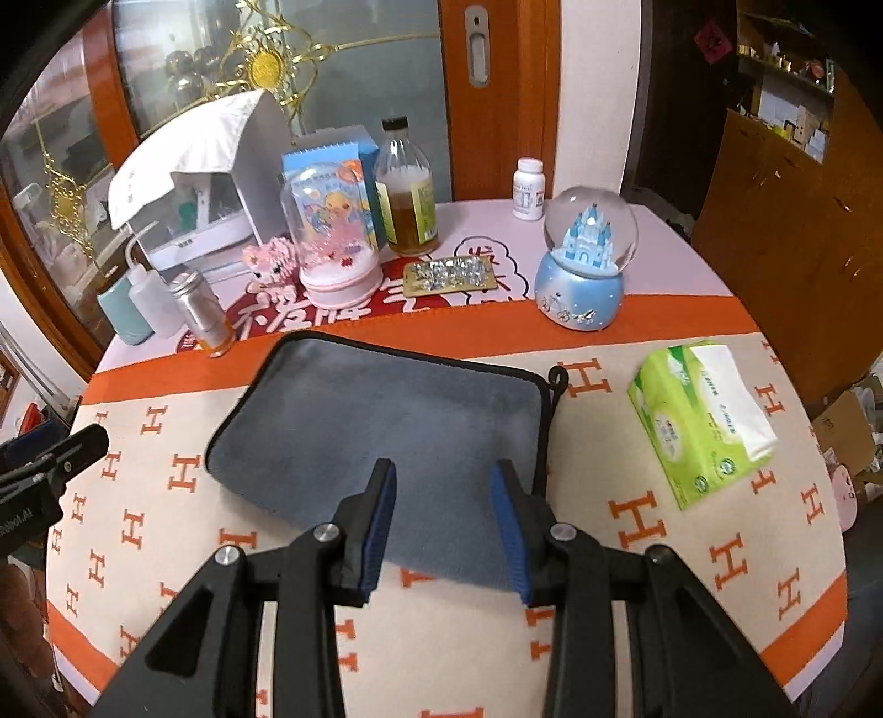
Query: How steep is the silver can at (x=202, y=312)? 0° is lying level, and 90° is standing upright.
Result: 83°
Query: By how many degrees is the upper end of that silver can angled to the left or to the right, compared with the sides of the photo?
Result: To the left by 29°
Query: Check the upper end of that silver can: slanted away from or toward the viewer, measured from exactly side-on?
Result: Toward the viewer
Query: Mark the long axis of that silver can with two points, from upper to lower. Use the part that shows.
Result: (x=181, y=272) and (x=226, y=352)
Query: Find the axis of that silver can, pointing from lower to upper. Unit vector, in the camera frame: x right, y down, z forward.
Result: x=-0.10, y=-0.72, z=-0.69
